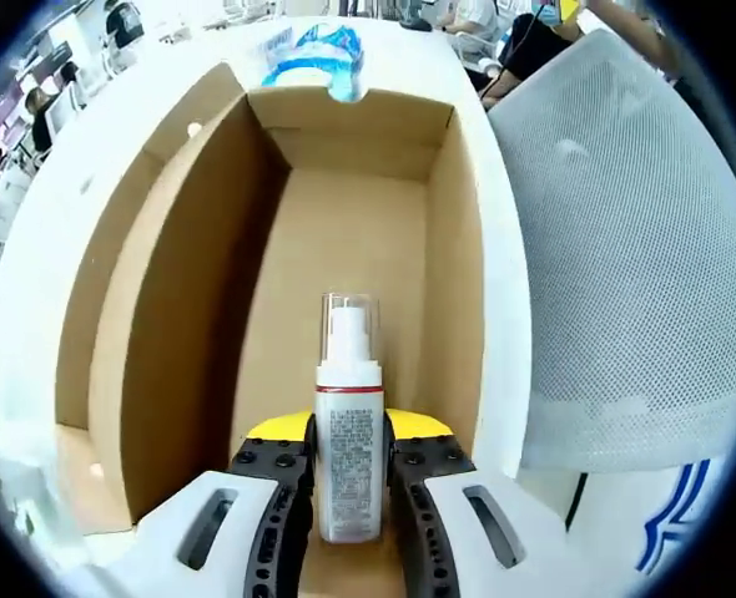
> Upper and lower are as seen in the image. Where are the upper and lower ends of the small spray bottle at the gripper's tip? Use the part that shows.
348,293 and 351,542
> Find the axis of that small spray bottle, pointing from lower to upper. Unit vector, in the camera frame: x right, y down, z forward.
(-0.03, -0.95, 0.32)
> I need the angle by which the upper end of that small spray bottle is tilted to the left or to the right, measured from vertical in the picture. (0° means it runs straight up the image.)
Left by 1°.
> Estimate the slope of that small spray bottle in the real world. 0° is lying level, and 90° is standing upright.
3°.
